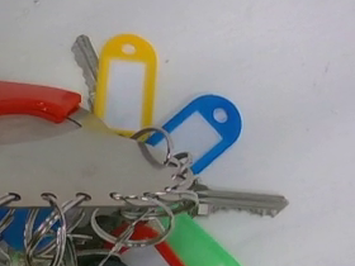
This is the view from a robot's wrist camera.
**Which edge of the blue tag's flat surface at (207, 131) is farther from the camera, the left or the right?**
Right

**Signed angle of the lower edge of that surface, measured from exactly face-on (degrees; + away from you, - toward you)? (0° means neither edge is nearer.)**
-22

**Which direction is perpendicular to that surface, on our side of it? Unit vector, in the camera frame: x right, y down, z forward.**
[0.29, -0.35, -0.89]

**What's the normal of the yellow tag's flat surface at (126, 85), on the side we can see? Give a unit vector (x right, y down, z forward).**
[0.30, -0.36, -0.88]

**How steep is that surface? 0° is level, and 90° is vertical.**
0°

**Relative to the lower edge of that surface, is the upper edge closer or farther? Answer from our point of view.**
Farther

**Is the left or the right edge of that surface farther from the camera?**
Right

